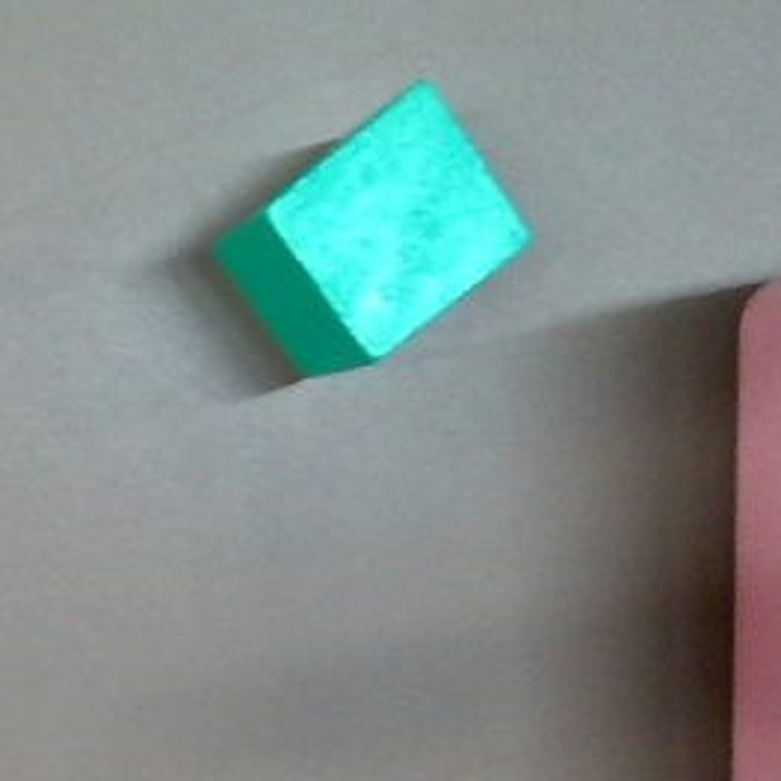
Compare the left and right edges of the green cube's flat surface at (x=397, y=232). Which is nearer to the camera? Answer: the left edge
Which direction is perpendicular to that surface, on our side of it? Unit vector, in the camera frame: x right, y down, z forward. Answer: [0.39, -0.05, -0.92]
